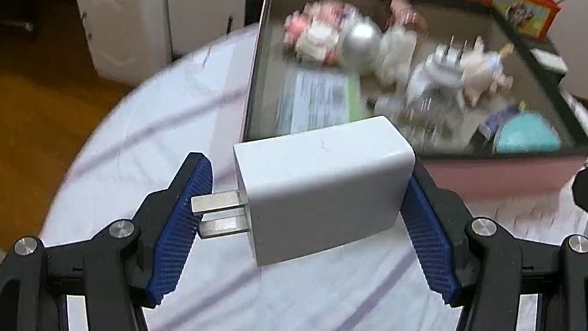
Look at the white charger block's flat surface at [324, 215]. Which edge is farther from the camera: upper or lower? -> Lower.
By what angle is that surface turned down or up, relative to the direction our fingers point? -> Down by 15°.
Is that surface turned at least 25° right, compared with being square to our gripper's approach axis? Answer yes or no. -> No.
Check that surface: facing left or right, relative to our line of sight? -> Right.
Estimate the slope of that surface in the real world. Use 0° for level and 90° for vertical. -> 80°.
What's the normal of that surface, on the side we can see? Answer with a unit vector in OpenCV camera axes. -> [0.28, 0.70, -0.66]
